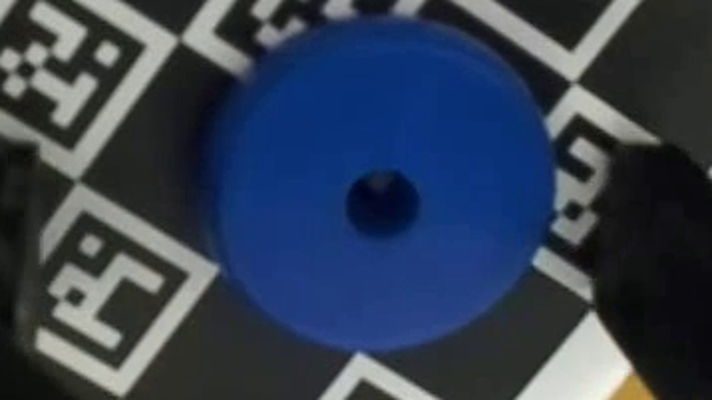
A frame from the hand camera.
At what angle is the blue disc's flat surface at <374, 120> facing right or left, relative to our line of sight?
right by 14 deg
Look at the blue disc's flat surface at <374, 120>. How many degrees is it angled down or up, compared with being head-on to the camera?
down by 21 deg
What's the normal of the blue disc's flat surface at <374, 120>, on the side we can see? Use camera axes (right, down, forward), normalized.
(0.22, 0.39, -0.89)
